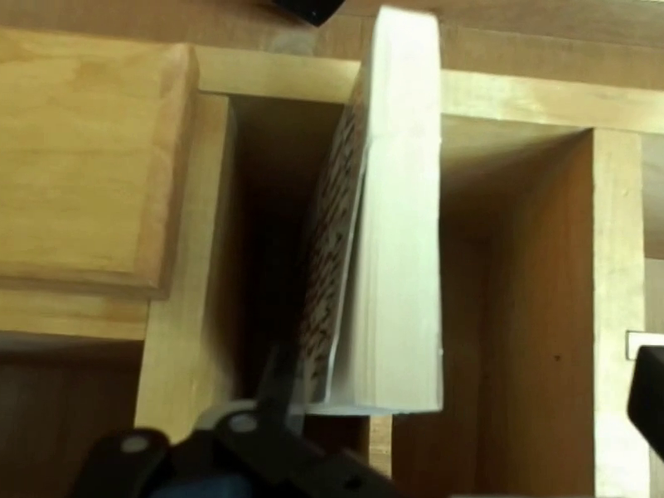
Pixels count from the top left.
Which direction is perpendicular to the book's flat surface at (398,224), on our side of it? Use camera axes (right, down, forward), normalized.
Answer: x=0.19, y=-0.31, z=-0.93
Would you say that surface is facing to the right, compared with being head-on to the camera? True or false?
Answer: true
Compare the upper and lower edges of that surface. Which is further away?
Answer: upper
